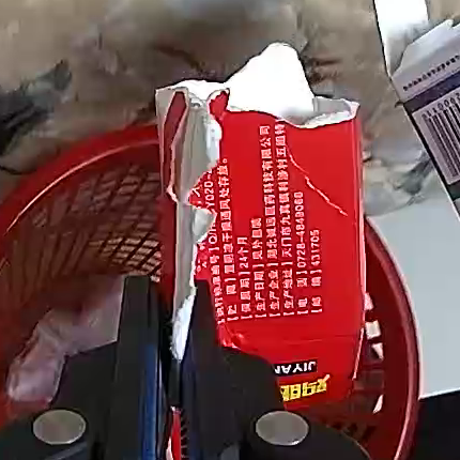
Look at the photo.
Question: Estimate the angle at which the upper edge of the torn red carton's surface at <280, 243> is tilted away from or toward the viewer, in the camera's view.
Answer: toward by 5 degrees

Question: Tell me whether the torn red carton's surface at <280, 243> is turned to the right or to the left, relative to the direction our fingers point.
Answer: right

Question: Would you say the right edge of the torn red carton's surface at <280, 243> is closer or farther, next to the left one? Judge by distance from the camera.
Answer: farther

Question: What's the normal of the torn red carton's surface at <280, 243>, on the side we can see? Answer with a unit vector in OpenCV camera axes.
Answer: [0.25, 0.06, -0.97]

